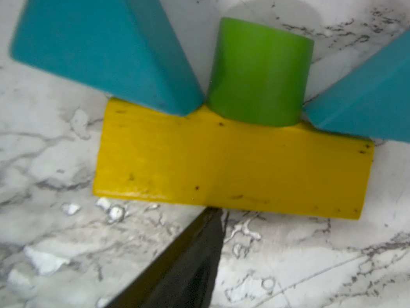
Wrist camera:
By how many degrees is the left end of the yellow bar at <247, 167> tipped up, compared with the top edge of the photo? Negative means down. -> 7
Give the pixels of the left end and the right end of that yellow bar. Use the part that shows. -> <92, 148> and <372, 182>
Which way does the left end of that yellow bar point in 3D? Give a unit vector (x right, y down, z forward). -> (-0.98, -0.18, 0.12)
